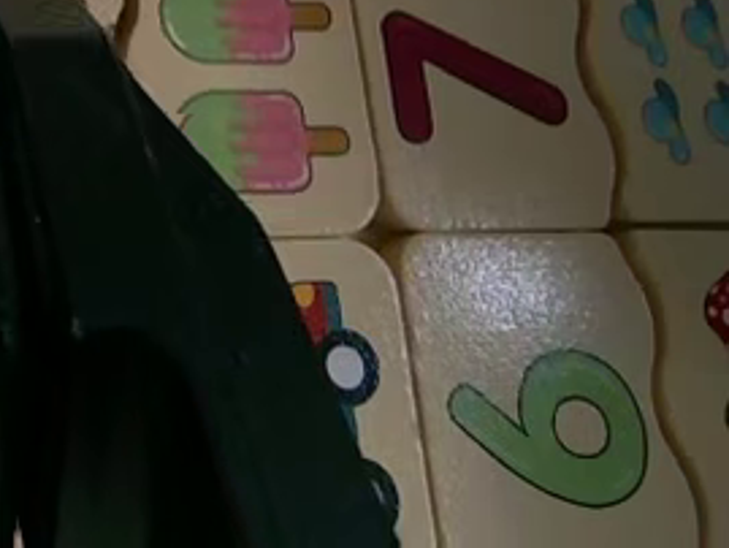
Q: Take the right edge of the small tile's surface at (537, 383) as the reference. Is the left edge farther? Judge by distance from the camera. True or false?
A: False.
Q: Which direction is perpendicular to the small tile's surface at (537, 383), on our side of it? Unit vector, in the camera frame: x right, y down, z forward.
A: [0.52, 0.00, -0.86]
